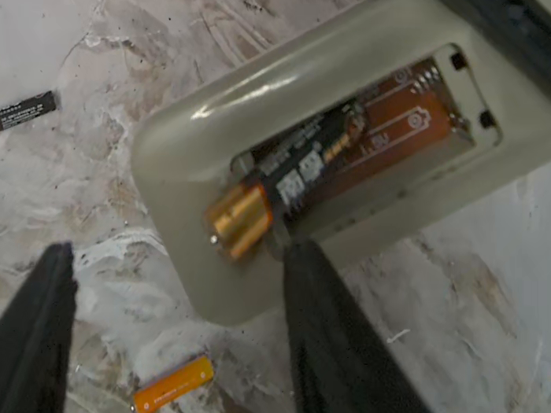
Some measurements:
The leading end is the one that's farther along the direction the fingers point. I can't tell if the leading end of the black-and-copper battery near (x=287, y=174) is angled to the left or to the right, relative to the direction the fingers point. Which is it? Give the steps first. Ends: right (x=360, y=105); left (x=213, y=245)
Axis, left to right (right, down, forward): (0.76, -0.65, -0.01)
Fingers: (-0.14, -0.76, 0.64)
Result: Right
